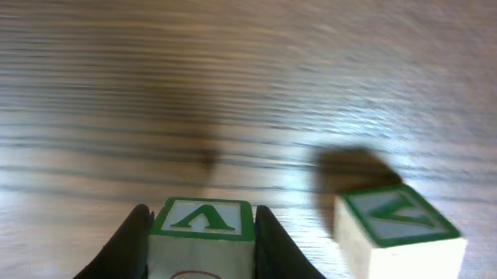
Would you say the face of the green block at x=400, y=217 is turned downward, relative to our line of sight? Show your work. Normal (right, down, forward): [-0.07, -0.84, -0.54]
Result: No
